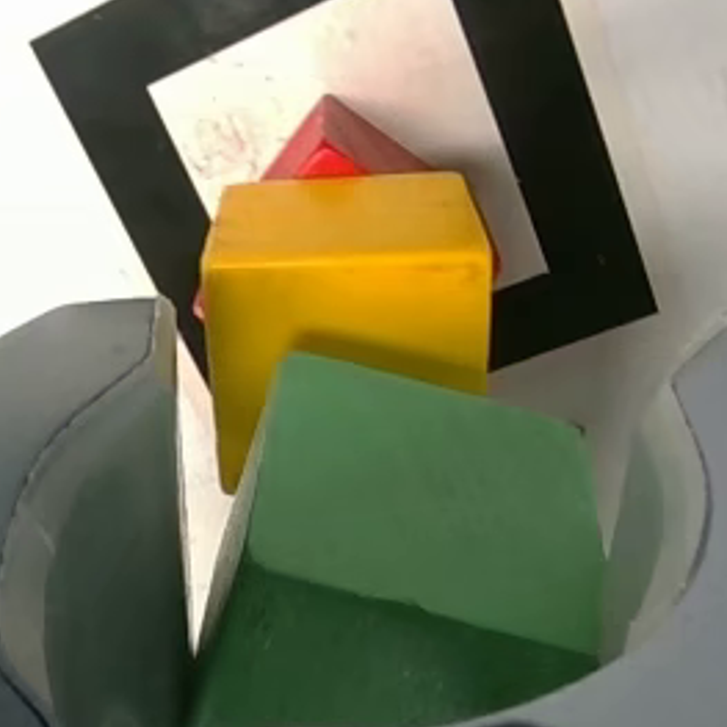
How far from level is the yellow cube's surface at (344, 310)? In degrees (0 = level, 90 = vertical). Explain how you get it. Normal (right, down, forward): x=0.02, y=0.40, z=-0.92
Up: x=0.03, y=0.44, z=-0.90
Result: 2°
